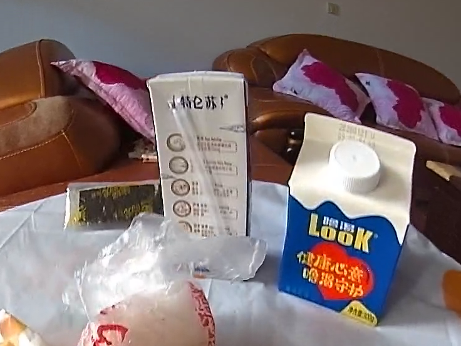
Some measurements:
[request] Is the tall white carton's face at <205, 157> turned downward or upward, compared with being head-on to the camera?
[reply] downward
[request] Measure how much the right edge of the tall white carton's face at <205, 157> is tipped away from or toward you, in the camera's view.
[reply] toward me by 7 deg
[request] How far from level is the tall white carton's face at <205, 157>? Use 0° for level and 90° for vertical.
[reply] 88 deg
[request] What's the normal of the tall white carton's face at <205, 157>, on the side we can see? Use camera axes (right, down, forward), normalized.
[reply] (-0.07, 0.30, -0.95)
